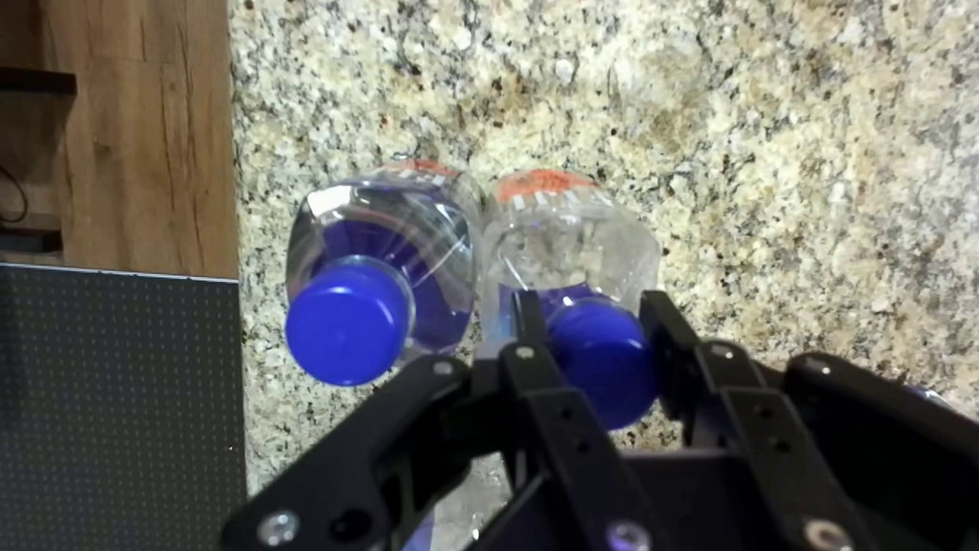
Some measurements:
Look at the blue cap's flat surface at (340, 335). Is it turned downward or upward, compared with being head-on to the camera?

downward

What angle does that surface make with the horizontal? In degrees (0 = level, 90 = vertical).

3°

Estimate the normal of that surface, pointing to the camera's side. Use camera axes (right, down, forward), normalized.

[0.05, 0.23, -0.97]

